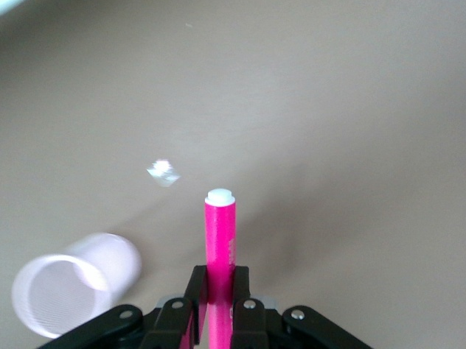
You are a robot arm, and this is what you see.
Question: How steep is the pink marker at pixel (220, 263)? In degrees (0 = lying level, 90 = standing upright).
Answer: 5°.

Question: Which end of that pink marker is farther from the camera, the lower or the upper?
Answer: The lower end.

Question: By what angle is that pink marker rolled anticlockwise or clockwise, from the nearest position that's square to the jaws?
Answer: Clockwise by 2°.

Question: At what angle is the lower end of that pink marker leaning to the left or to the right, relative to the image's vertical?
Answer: 0°.

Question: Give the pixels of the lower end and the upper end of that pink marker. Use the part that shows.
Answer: (220, 348) and (220, 188)

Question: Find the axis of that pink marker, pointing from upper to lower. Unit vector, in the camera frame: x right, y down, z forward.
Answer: x=-0.01, y=0.99, z=0.17

